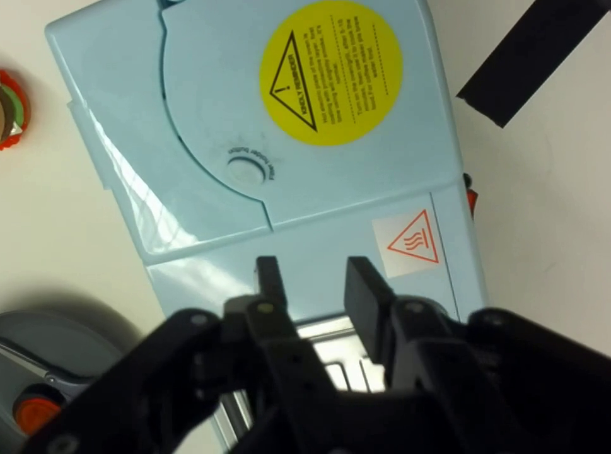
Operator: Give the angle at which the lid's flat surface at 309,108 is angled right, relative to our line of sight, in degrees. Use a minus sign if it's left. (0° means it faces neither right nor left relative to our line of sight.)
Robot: 4
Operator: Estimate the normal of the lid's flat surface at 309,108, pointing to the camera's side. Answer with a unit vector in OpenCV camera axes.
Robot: x=0.06, y=0.32, z=-0.95
